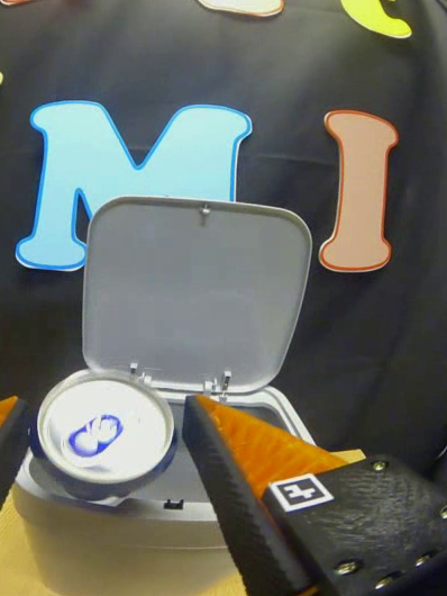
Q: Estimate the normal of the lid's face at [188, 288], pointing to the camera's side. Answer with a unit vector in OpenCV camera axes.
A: [0.12, 0.35, -0.93]
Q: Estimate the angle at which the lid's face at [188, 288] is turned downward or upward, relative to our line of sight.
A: 19 deg down.
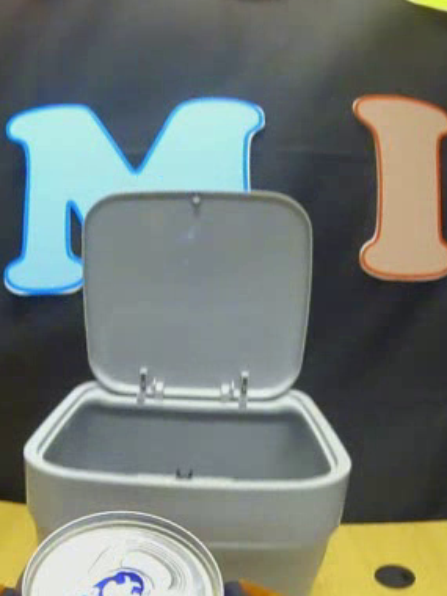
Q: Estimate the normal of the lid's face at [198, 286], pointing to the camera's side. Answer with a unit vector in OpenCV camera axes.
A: [0.04, 0.21, -0.98]
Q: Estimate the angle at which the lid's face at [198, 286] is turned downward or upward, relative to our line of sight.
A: 11 deg down.
